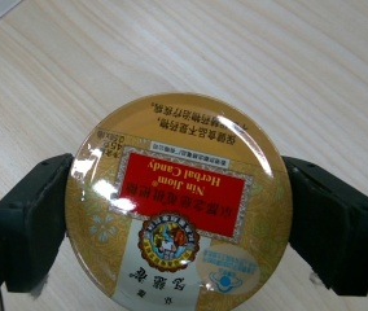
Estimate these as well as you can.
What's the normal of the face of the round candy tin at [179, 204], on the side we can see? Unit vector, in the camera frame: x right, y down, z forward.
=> (0.08, -0.05, -1.00)
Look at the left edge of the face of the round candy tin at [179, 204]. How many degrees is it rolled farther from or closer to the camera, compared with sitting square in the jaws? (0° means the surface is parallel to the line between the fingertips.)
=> Farther by 3 degrees
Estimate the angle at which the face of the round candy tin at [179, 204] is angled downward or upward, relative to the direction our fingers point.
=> Up by 21 degrees
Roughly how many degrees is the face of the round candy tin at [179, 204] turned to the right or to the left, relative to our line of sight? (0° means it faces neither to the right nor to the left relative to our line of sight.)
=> Right by 4 degrees
